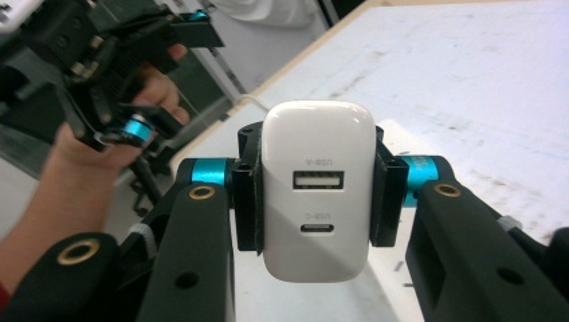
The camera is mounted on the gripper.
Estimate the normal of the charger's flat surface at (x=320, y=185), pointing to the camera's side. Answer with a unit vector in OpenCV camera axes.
x=-0.05, y=0.22, z=-0.98
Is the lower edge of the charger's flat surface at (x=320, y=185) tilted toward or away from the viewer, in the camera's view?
away from the viewer
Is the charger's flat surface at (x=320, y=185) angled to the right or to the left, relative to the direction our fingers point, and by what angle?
to the left by 3 degrees
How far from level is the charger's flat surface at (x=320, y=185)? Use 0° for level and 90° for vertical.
65 degrees
